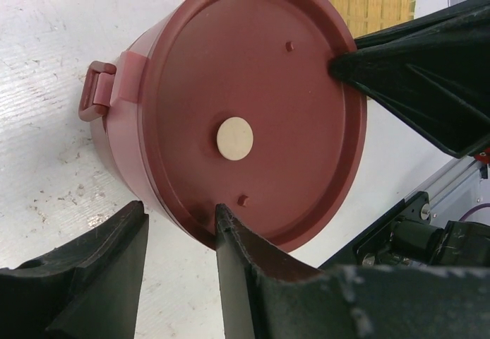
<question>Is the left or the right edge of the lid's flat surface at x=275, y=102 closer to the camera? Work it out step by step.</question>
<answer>Normal (right, down, forward): x=0.61, y=0.09, z=-0.79
Result: left</answer>
